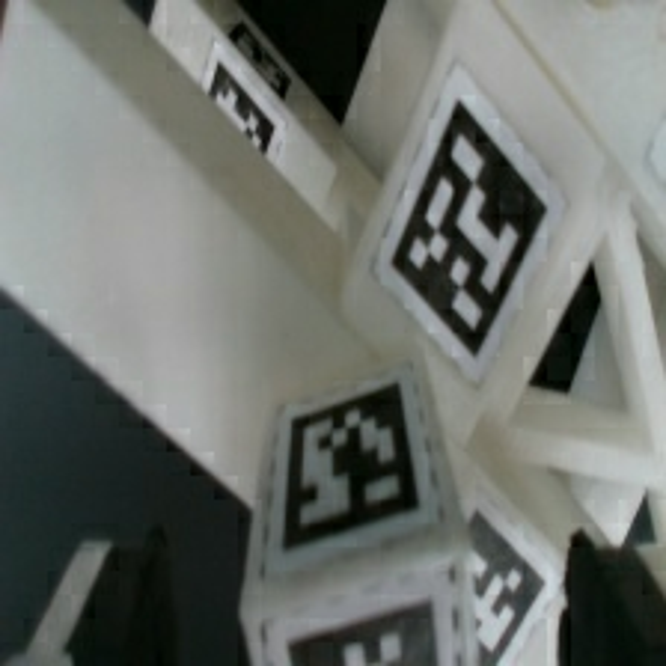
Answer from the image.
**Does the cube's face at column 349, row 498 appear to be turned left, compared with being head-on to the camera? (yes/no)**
yes

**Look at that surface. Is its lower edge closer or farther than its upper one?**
closer

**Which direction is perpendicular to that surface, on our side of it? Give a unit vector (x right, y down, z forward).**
(-0.21, -0.89, -0.41)

